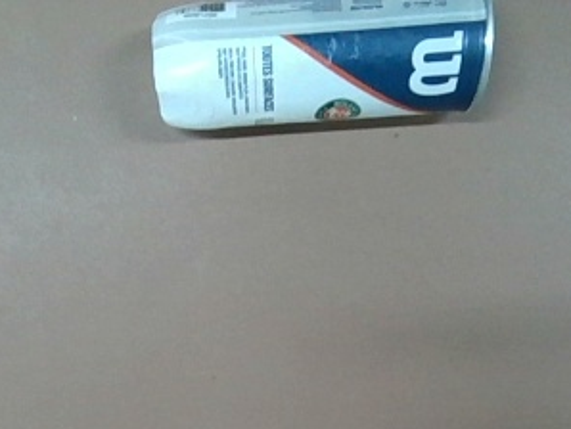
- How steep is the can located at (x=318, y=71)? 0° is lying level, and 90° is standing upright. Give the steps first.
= Ends: left (x=154, y=76); right (x=490, y=67)
Axis, right to left (right, down, forward): [-1.00, 0.01, -0.02]
Up: [0.04, -0.03, -1.00]
Result: 1 degree
